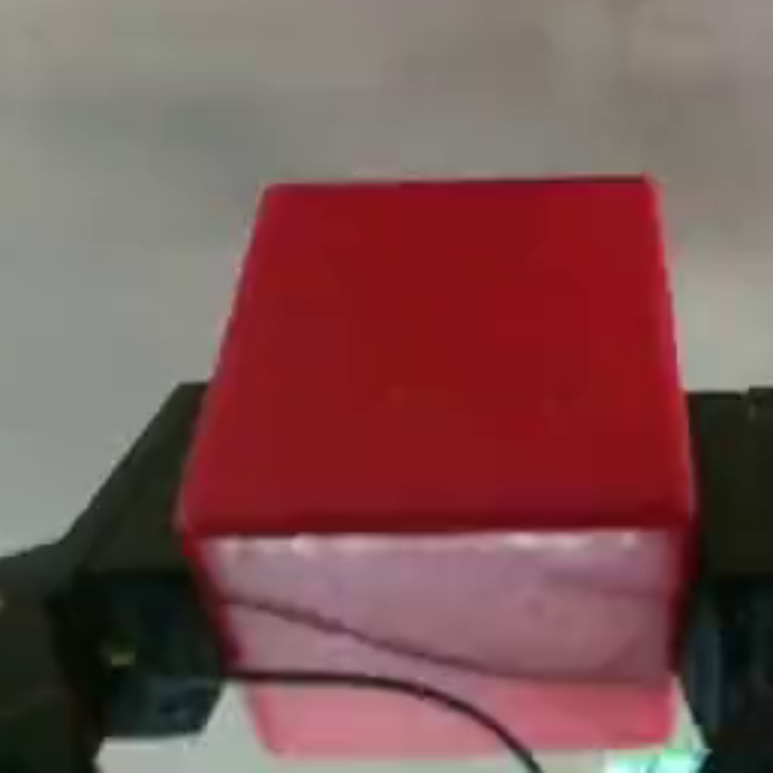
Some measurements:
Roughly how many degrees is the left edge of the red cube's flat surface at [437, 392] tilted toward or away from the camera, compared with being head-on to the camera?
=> 6 degrees away.
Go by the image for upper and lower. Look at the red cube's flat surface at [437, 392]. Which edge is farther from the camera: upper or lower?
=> Upper.
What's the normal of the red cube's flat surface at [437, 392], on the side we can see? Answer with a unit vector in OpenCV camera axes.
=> (-0.11, -0.66, -0.75)
